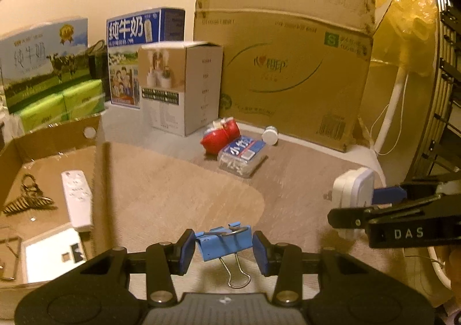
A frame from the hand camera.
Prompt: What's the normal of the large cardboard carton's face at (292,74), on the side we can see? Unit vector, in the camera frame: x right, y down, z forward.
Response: x=-0.39, y=0.47, z=-0.79

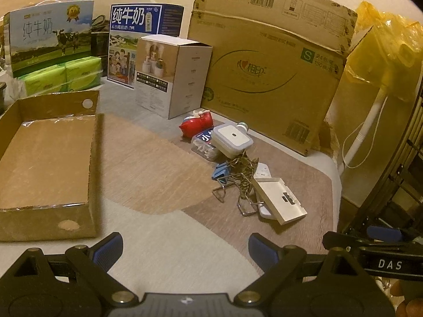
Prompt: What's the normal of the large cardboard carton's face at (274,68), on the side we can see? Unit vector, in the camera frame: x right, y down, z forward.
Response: x=-0.46, y=0.42, z=-0.78

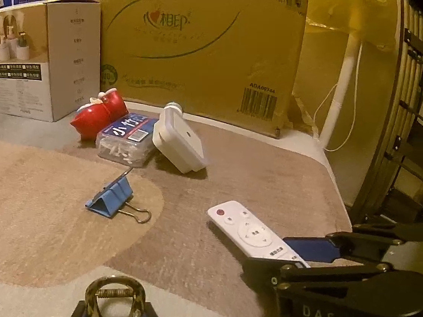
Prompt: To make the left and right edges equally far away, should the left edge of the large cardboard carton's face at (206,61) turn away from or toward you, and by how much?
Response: turn it 7 deg toward me

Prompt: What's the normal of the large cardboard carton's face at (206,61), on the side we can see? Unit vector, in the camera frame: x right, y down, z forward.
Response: x=-0.14, y=0.45, z=-0.88

